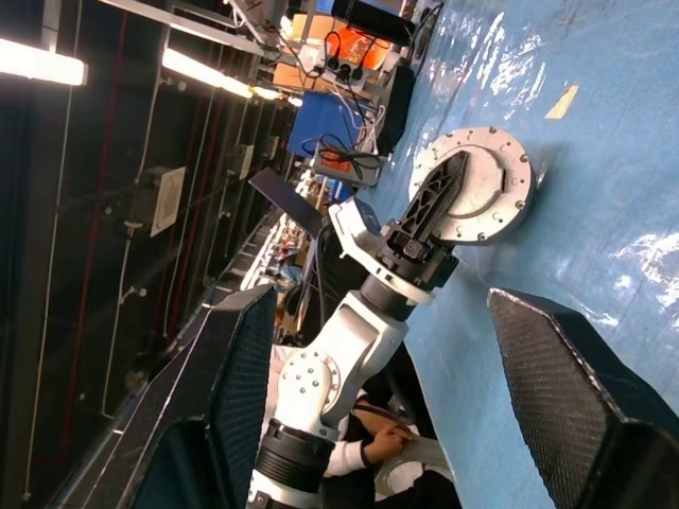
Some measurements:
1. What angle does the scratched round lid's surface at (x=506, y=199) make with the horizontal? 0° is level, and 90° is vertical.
39 degrees
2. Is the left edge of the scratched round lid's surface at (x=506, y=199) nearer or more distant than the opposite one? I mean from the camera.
more distant
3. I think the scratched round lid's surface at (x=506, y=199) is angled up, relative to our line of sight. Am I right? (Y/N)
Y
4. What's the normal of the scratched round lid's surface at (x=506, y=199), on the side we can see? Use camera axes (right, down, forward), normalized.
[-0.64, -0.27, -0.72]
